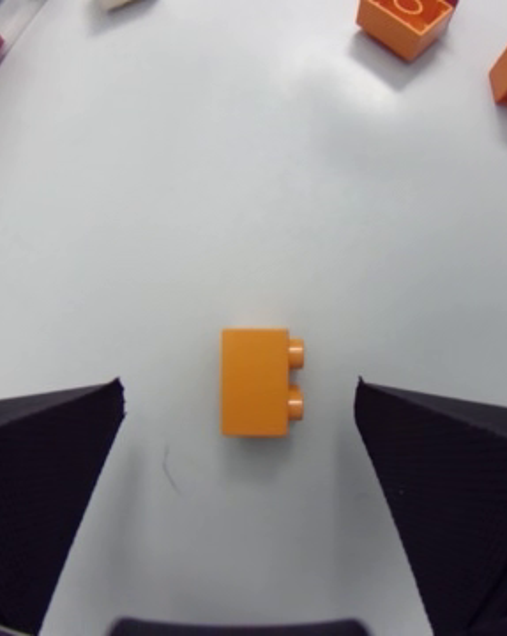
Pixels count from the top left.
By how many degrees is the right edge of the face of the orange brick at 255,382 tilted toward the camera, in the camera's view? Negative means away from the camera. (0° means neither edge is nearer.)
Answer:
3
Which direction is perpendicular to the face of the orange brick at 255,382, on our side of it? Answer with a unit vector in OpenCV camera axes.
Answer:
[-0.05, -0.03, -1.00]
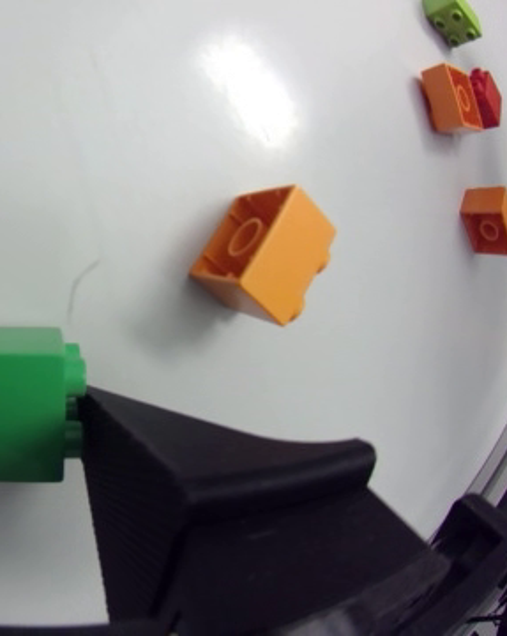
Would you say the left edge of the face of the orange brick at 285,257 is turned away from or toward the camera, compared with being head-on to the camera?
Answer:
toward
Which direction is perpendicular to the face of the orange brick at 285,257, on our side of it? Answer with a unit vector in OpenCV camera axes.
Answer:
[0.53, 0.17, -0.83]
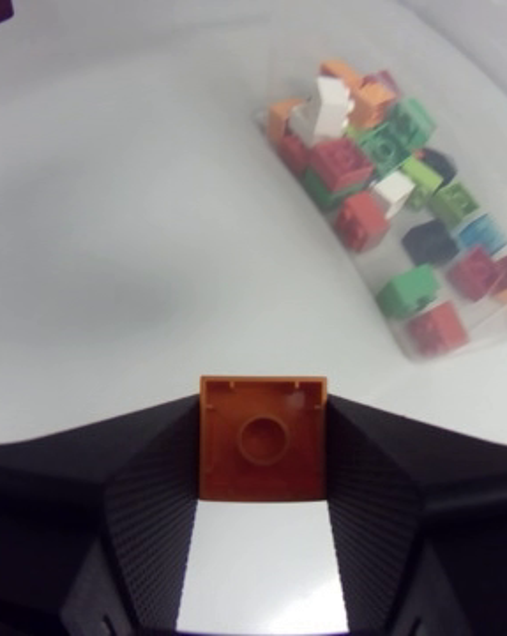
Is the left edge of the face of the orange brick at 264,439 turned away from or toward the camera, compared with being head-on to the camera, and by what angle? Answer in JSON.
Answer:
{"direction": "away", "degrees": 3}
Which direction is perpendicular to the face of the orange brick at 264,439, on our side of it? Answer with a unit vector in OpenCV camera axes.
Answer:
[-0.08, -0.16, -0.98]
